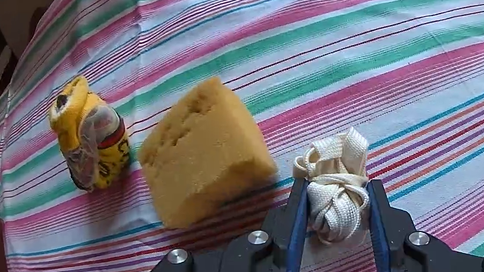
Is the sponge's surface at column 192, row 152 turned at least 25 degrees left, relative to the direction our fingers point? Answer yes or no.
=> No.
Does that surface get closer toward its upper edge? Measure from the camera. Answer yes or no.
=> No.
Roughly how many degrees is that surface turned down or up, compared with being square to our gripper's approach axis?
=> 37 degrees up.
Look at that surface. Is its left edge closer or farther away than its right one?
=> Farther away.
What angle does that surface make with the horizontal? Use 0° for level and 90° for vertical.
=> 11 degrees.
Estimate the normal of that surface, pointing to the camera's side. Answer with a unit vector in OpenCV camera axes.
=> x=-0.51, y=-0.30, z=-0.80
